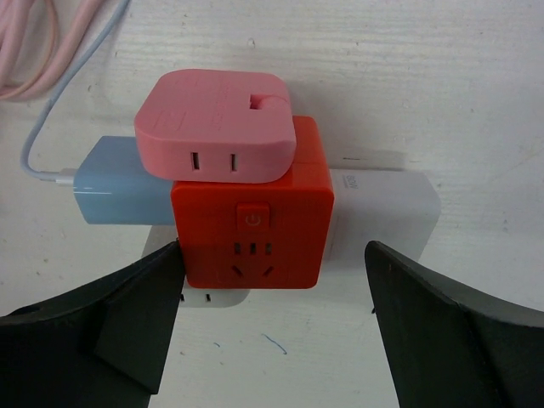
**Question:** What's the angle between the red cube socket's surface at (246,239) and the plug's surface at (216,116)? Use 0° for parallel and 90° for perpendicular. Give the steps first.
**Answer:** Normal (right, down, forward): [0.00, 0.62, -0.79]
Other normal: [0.05, -0.74, -0.68]
Result: 85°

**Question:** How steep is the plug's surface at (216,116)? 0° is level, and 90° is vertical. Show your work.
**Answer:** Normal (right, down, forward): [0.05, -0.74, -0.68]
Up: [-0.14, 0.33, -0.93]
Result: 68°

